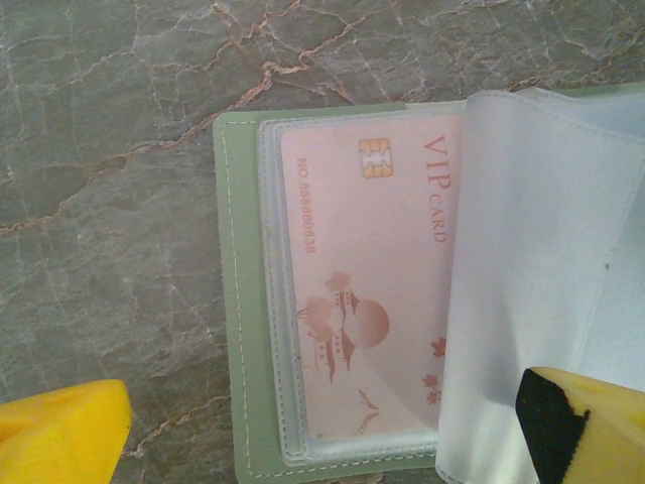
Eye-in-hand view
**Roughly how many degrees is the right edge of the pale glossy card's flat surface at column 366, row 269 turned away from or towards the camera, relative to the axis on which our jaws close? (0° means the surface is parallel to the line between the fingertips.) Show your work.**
Normal (right, down, forward): (0.03, -0.12, -0.99)
Line between the fingertips: (1.00, -0.02, -0.01)
Result: 2 degrees away from the camera

